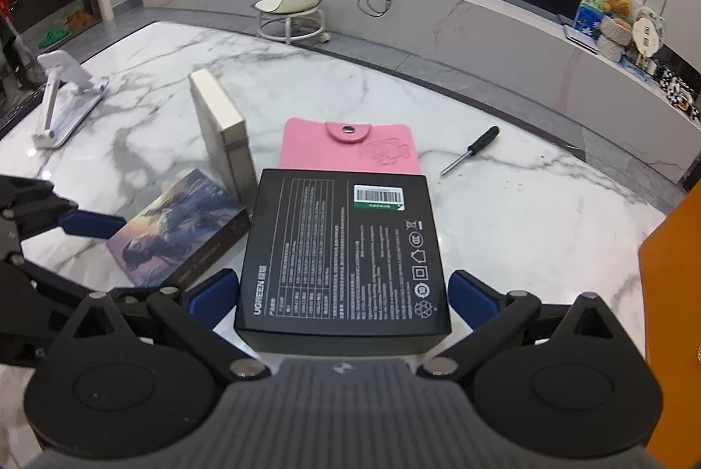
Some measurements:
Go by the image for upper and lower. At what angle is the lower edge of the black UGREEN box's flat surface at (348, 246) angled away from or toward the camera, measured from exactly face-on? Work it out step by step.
Normal (right, down, forward): (0.07, -0.55, -0.83)
Result: toward the camera by 31 degrees
